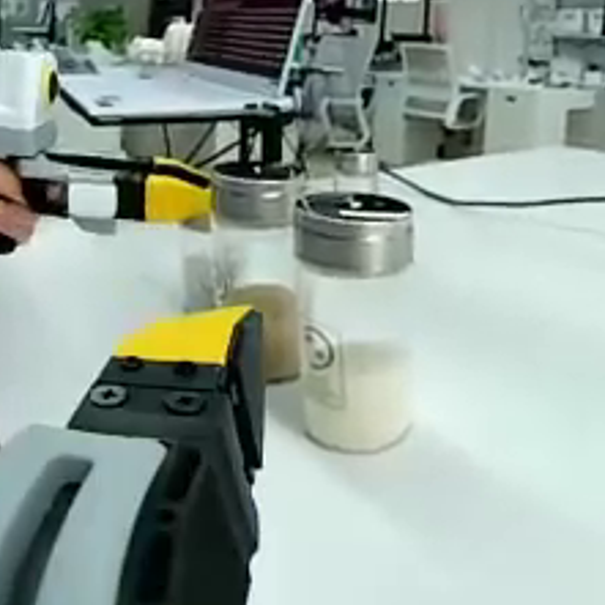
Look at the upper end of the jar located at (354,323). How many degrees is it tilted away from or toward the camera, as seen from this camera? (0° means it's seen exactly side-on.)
30° toward
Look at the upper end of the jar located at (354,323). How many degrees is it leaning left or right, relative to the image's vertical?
2° left
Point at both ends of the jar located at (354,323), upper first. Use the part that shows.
(353,195) and (362,450)
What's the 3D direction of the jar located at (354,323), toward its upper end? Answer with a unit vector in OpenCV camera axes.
x=-0.03, y=-0.89, z=-0.45
